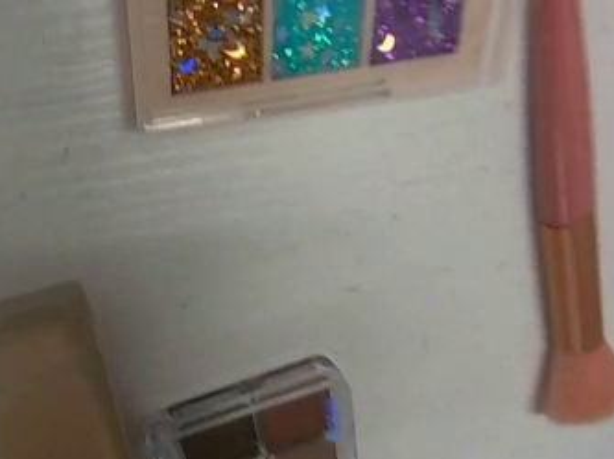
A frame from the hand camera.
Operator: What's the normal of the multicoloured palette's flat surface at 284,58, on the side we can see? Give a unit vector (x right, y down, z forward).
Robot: [0.38, 0.39, -0.84]
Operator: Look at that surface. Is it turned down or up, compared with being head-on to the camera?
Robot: down
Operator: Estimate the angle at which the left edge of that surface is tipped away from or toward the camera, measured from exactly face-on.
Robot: toward by 21°
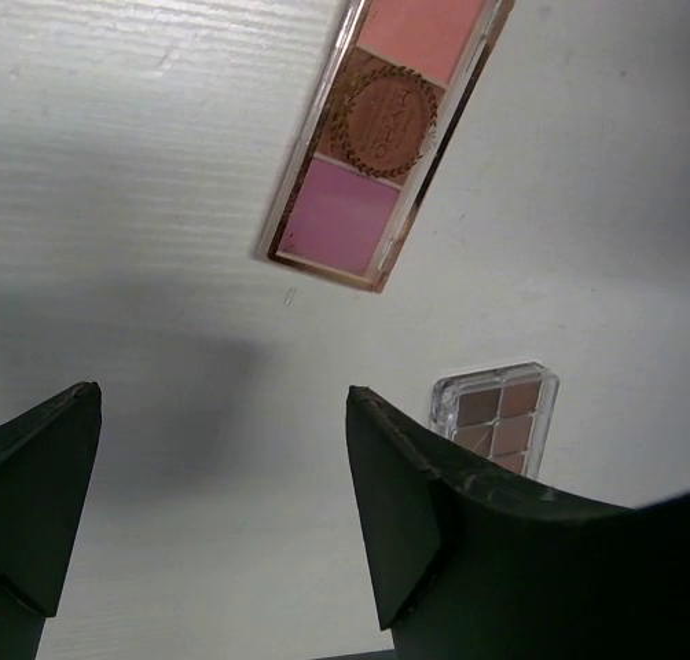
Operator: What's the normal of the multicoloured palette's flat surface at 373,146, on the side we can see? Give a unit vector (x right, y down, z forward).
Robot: [0.39, 0.39, -0.84]
